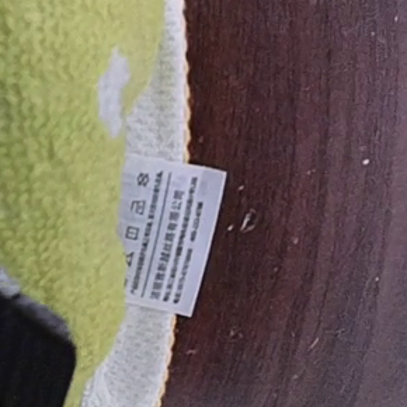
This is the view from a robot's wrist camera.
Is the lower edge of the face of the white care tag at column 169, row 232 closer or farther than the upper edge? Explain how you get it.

Normal (right, down, forward): [0.21, 0.22, -0.95]
Result: Farther.

